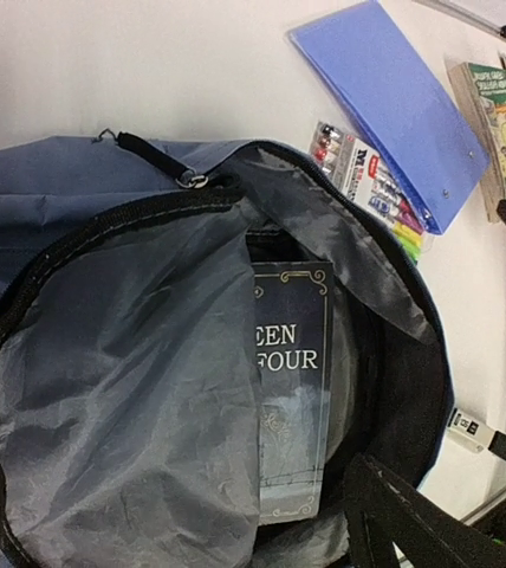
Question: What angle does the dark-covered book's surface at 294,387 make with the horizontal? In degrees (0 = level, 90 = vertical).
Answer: 13°

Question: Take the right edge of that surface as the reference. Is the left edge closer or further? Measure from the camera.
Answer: closer

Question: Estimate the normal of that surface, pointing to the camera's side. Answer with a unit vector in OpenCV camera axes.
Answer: [0.20, 0.04, -0.98]

